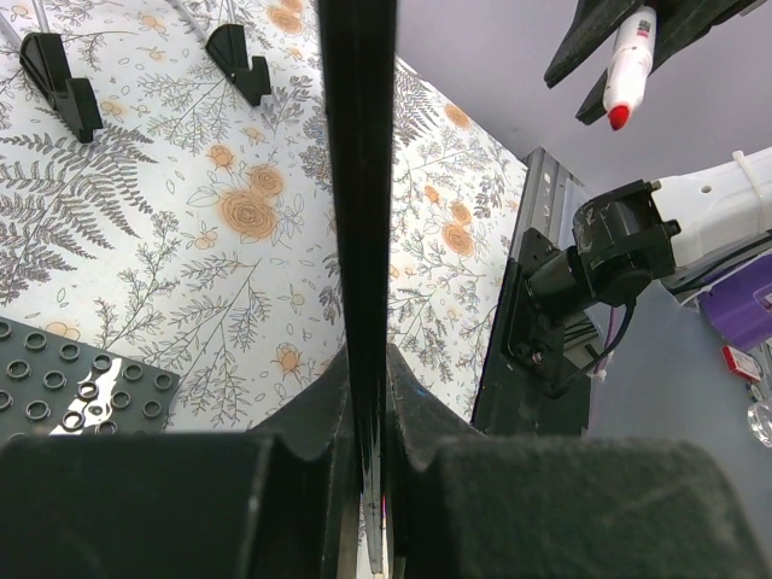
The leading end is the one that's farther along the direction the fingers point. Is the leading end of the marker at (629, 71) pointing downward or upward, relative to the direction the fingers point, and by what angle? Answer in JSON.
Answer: {"direction": "down", "degrees": 1}
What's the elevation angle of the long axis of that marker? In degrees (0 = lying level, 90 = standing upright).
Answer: 6 deg
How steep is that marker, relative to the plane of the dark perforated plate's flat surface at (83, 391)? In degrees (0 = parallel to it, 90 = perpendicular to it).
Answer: 6 deg
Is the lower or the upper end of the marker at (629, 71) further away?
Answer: the upper end
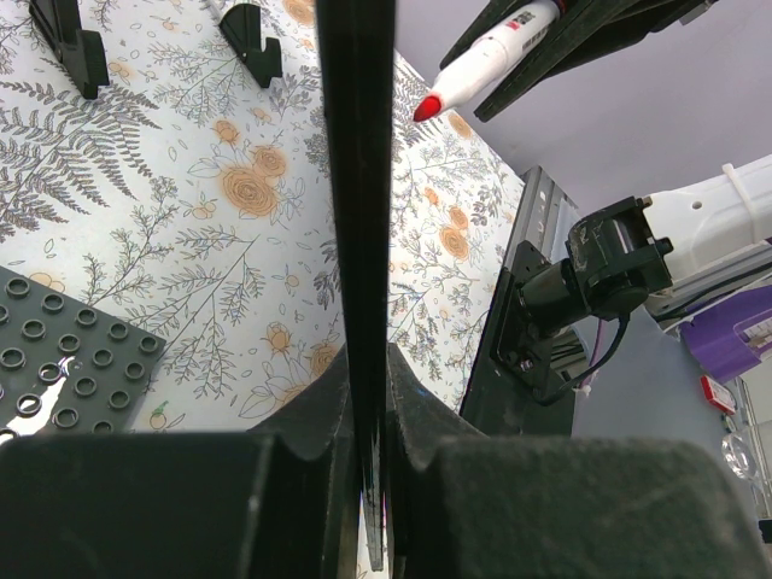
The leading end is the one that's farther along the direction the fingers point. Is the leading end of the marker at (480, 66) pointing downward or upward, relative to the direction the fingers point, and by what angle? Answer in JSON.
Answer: {"direction": "down", "degrees": 4}
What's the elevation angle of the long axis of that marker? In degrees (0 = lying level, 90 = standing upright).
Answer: 11 deg
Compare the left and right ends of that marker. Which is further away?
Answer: the right end
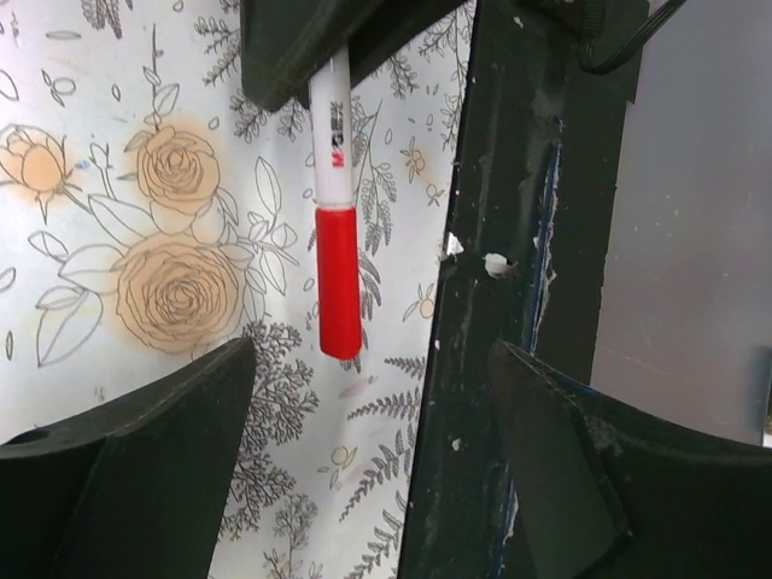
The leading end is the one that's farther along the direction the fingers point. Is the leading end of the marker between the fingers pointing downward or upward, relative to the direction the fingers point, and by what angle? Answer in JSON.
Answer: {"direction": "up", "degrees": 58}
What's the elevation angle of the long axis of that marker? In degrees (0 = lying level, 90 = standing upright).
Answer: 12 deg
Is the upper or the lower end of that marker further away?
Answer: the lower end
